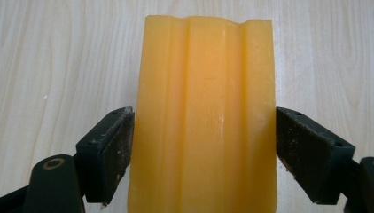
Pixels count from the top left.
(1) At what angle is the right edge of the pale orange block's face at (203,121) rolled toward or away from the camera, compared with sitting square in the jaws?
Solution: away by 1 deg
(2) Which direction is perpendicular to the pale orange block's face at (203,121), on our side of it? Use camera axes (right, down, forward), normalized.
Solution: x=0.02, y=-0.17, z=-0.98
